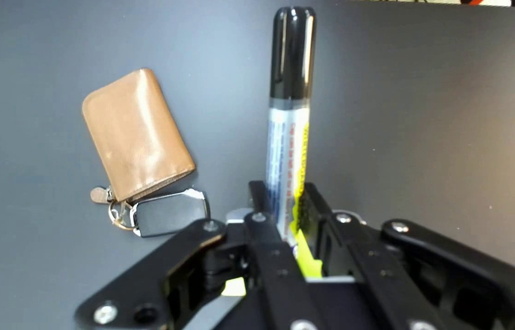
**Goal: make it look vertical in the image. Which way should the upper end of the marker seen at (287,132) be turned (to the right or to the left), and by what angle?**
Turn it 3 deg left.

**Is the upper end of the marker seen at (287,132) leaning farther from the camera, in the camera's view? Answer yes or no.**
No.

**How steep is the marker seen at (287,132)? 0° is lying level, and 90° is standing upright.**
24 deg.

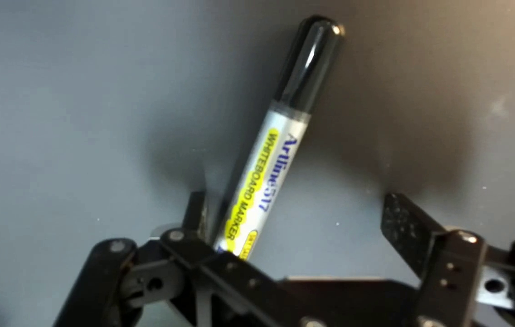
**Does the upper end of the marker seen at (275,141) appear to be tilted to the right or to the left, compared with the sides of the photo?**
Right.

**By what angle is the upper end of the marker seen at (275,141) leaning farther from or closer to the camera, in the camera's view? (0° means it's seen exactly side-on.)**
8 deg closer.

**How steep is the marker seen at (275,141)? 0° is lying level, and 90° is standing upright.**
4 deg.

